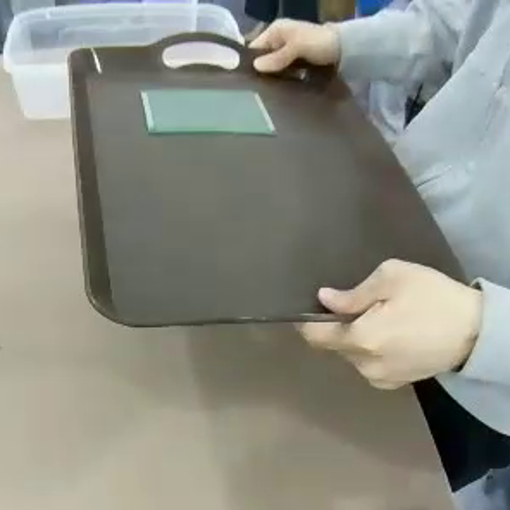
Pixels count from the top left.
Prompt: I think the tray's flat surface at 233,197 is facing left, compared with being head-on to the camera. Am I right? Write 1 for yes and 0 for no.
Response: 0

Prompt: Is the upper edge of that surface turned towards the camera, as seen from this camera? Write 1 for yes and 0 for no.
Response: 0

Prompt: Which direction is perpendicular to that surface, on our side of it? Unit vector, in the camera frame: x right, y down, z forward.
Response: [0.16, -0.70, -0.70]

